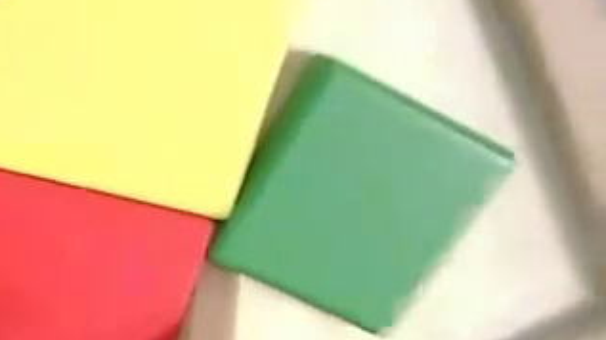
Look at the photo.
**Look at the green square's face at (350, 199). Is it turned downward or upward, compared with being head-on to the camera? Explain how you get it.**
Normal (right, down, forward): [0.26, 0.28, -0.92]
Result: Downward.

